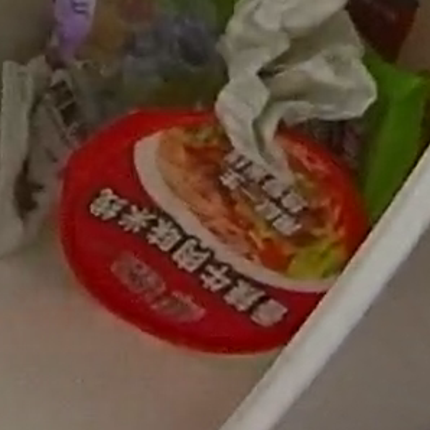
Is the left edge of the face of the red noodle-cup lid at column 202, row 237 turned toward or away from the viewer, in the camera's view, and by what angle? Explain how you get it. Normal (right, down, forward): [-0.09, 0.56, -0.82]
Result: Away by 7 deg.
